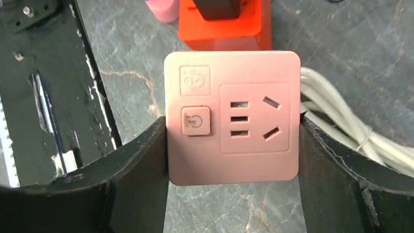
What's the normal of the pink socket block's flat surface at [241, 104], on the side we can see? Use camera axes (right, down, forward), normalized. [0.00, 0.19, -0.98]
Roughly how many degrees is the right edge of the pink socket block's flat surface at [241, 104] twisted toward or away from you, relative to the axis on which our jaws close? 6 deg away from me
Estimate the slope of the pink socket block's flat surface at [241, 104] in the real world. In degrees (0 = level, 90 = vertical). 25 deg
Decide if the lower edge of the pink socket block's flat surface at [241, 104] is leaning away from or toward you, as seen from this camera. away from me
